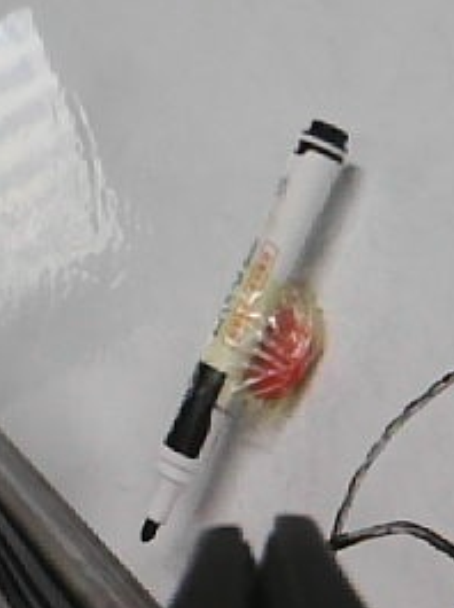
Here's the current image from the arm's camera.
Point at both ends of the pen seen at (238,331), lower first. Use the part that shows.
(143,540) and (332,125)
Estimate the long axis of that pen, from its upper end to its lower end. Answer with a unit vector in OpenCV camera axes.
(-0.41, 0.91, 0.04)
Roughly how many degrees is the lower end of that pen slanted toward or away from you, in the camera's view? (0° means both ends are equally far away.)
Away from me by 4°.
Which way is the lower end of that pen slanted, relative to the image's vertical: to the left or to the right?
To the left.
